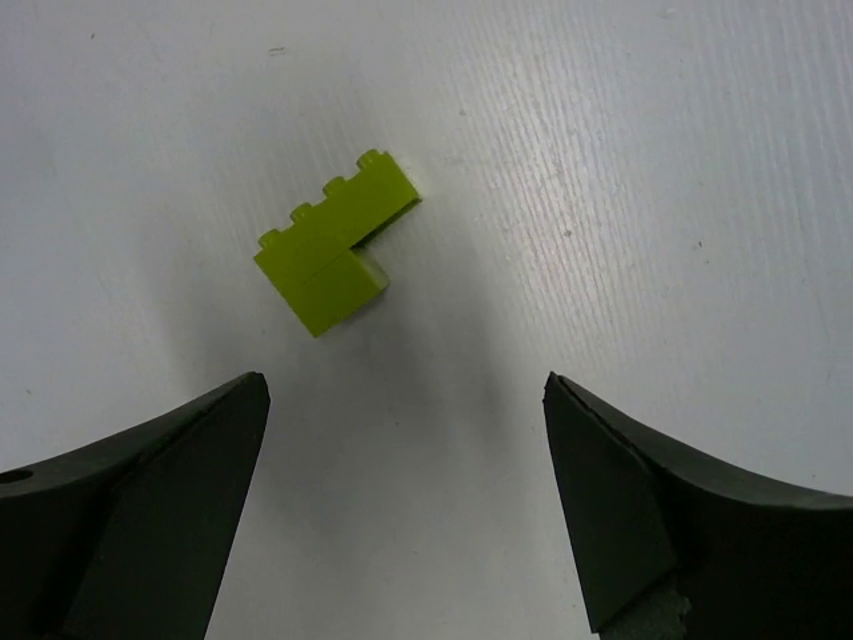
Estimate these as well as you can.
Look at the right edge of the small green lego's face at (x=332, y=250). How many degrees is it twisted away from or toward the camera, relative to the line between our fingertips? 2° toward
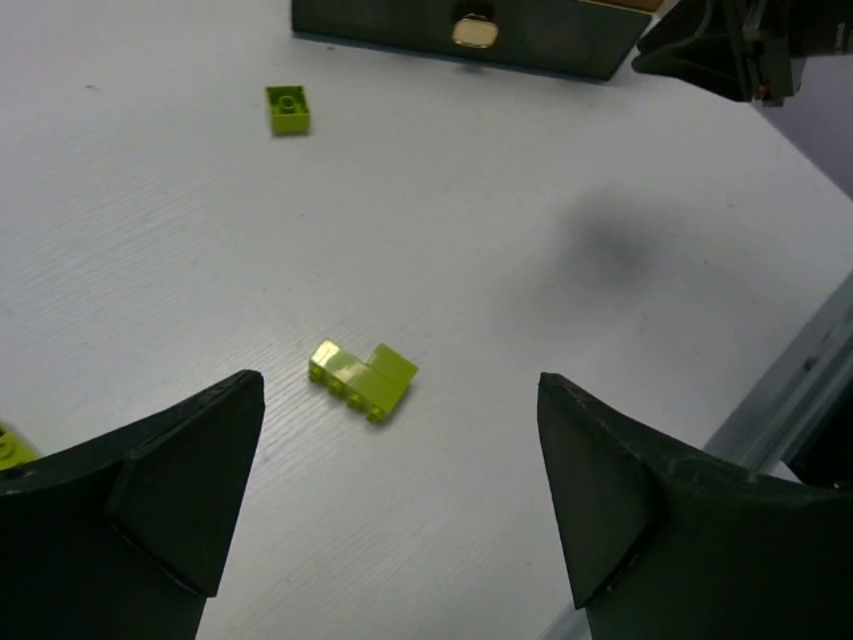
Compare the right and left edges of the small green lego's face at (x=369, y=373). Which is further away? right
